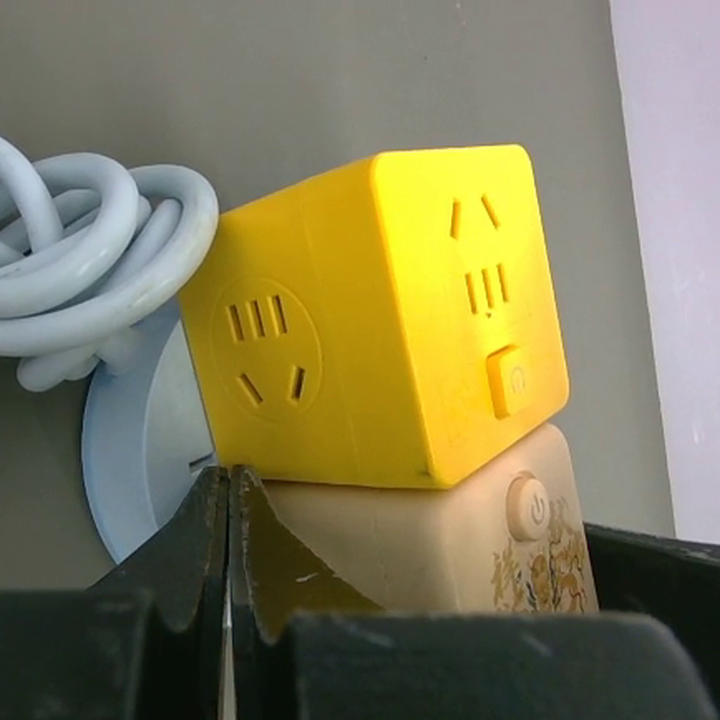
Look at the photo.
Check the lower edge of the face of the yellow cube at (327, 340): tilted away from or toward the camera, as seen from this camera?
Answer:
away
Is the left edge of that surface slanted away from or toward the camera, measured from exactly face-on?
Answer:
away
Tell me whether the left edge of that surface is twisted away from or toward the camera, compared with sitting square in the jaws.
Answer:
away
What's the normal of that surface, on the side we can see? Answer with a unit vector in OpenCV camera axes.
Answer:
x=-0.46, y=0.29, z=-0.84
